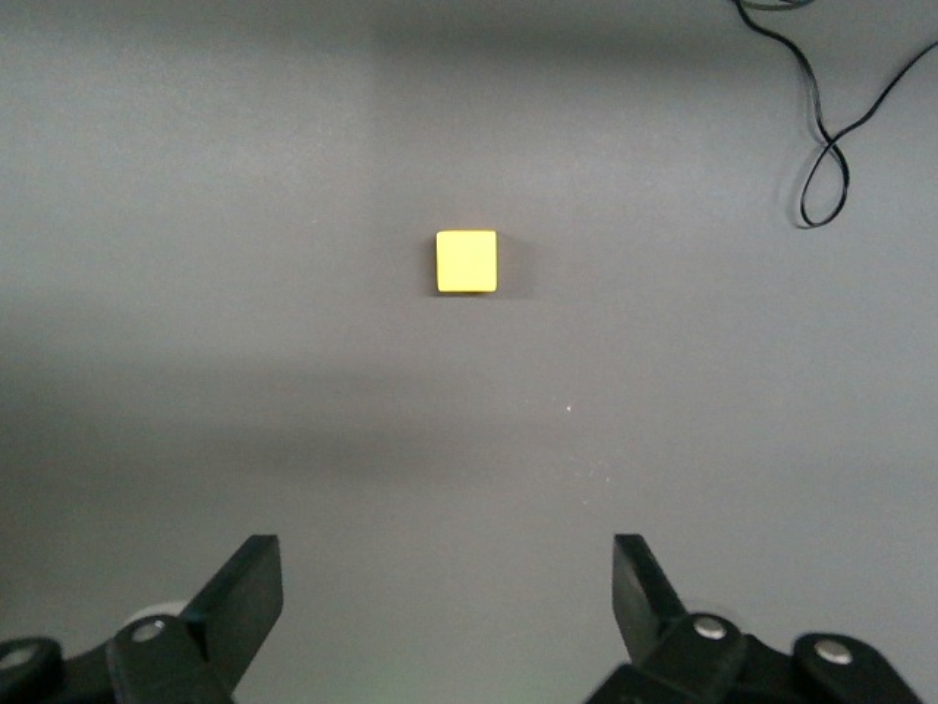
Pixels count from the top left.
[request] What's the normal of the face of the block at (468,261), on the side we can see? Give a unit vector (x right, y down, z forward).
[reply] [0.04, 0.24, -0.97]
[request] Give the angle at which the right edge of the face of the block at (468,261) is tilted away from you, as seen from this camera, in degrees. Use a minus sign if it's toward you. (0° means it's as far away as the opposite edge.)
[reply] 2
